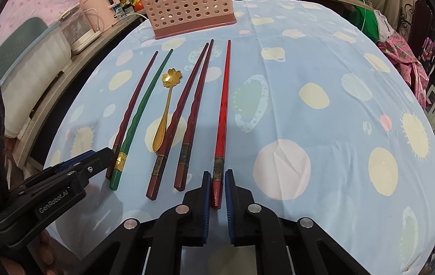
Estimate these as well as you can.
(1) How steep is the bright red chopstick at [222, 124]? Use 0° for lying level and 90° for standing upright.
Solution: 0°
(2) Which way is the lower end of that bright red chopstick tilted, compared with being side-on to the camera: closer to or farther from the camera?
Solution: closer
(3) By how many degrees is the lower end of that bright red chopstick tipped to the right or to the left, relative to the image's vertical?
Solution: 5° left
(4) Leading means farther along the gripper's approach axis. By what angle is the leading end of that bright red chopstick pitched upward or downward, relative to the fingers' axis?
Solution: 43° up
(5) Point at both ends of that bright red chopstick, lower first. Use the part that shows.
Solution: [214, 209] and [229, 40]
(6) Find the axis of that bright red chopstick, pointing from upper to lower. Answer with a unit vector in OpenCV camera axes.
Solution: (-0.09, 0.85, -0.52)
